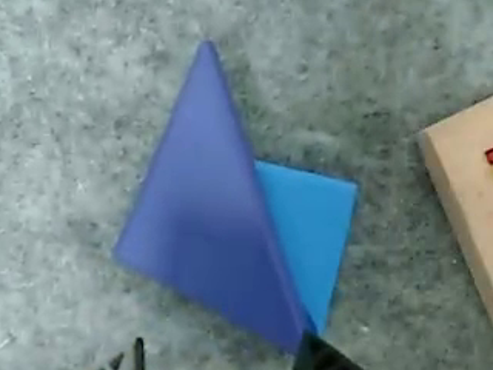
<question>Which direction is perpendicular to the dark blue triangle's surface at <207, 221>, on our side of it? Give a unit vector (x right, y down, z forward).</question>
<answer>[-0.09, 0.00, -1.00]</answer>
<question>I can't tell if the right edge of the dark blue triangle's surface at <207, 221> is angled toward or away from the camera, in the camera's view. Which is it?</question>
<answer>toward</answer>
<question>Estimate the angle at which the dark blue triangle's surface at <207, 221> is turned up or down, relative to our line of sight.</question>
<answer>3° down</answer>
